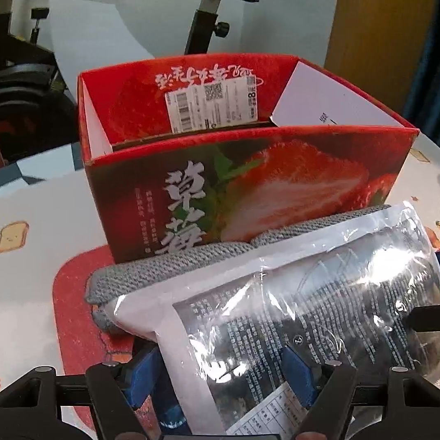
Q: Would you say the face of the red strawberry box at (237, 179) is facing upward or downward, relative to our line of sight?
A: Down.
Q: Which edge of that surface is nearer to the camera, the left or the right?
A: Left.
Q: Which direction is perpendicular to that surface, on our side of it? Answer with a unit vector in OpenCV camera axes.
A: x=0.37, y=0.66, z=-0.66
